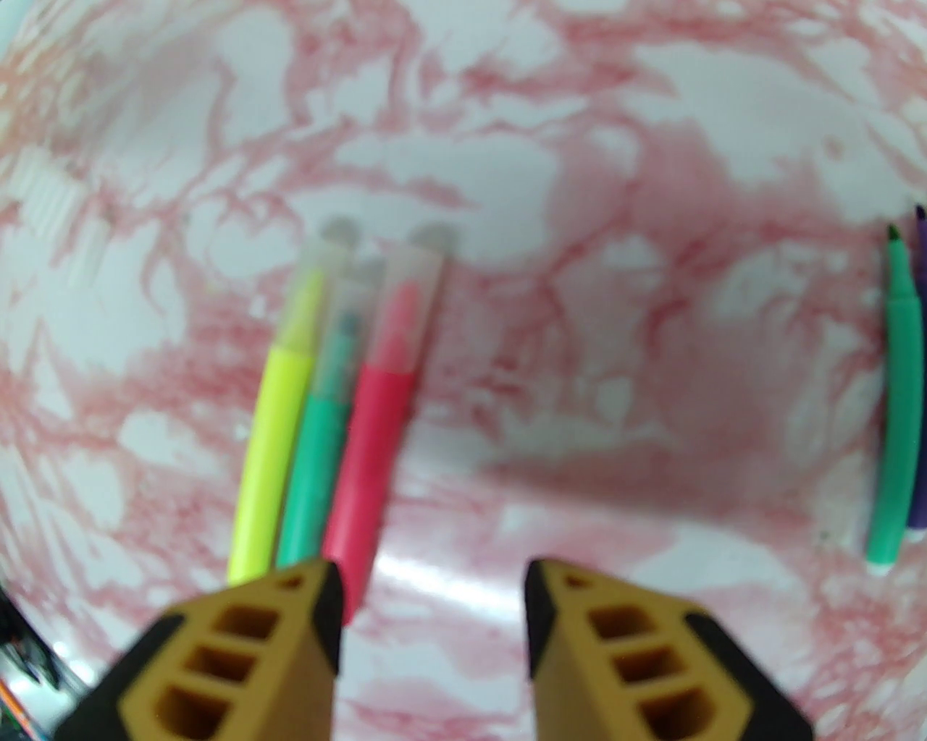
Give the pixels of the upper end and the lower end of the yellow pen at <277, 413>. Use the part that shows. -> <323, 236> and <246, 589>
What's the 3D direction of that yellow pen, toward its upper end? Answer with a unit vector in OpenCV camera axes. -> [0.27, -0.96, -0.06]
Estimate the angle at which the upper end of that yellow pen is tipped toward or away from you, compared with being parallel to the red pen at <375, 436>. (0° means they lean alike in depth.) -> 1 deg toward me.
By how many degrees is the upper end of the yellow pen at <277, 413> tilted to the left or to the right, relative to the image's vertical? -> 12 deg to the right.
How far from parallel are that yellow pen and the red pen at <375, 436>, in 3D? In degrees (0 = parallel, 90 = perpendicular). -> 2 deg.
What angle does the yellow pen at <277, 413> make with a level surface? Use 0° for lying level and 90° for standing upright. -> 2 deg.
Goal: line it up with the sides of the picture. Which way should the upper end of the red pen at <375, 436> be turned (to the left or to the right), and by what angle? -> Turn it 12 deg to the left.
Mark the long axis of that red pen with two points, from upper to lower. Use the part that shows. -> <420, 247> and <337, 622>
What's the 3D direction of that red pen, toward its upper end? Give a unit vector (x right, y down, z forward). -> [0.23, -0.97, -0.06]
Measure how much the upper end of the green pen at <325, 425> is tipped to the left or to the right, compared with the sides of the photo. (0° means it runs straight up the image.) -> 12 deg to the right.
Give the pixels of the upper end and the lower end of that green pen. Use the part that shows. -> <360, 277> and <297, 572>
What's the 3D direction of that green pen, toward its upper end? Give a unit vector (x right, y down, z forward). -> [0.25, -0.97, -0.07]
